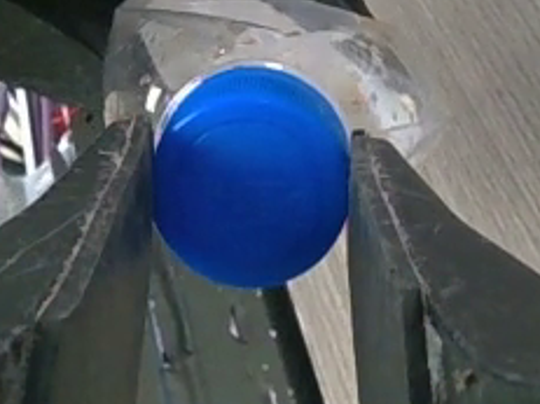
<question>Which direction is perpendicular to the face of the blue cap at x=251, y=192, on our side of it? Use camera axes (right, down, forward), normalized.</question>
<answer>x=0.04, y=0.33, z=-0.94</answer>
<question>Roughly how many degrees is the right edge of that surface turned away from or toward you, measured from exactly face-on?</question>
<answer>away from me by 1°</answer>
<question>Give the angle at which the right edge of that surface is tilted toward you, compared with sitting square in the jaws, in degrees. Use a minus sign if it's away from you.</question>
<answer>-2</answer>
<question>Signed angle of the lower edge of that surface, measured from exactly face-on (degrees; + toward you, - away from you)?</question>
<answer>-19</answer>
